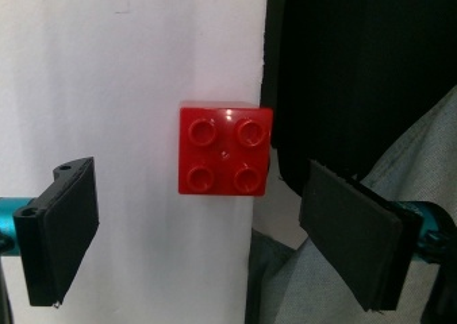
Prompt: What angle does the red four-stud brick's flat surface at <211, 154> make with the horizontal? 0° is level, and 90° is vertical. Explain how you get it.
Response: Normal (right, down, forward): (0.17, 0.18, -0.97)
Up: (0.11, 0.23, -0.97)
Result: 4 degrees

